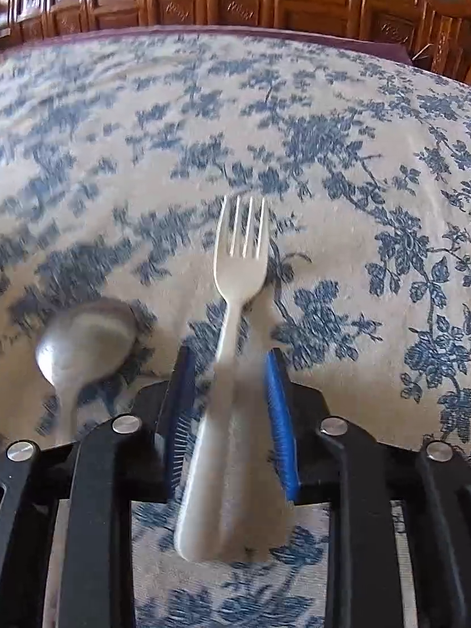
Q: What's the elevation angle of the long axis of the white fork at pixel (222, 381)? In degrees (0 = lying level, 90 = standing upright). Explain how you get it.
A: Ends: lower (193, 561); upper (251, 197)
Axis, upper to lower (right, down, forward): (-0.13, 0.85, -0.50)
Up: (0.00, -0.51, -0.86)
Result: 0 degrees
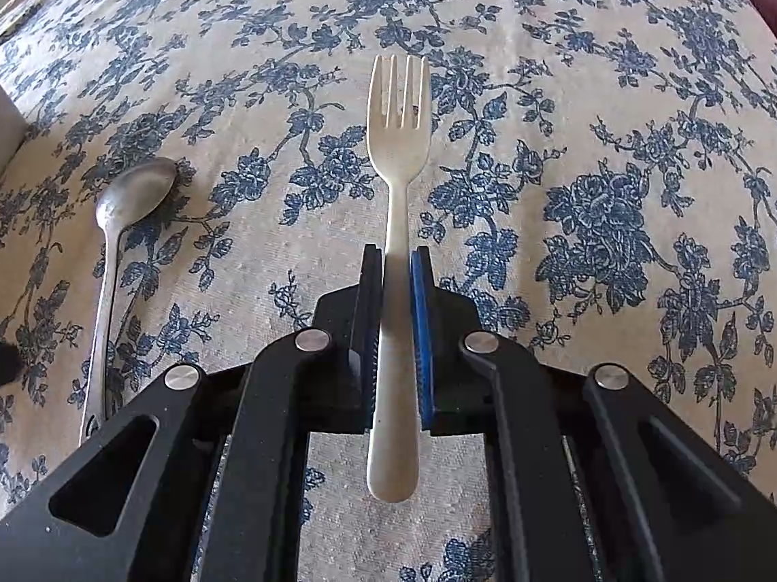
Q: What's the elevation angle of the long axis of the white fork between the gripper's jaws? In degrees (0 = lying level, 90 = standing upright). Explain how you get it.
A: Ends: lower (396, 502); upper (397, 55)
Axis, upper to lower (right, down, forward): (-0.01, 0.93, -0.38)
Up: (-0.08, -0.35, -0.93)
Result: 2 degrees
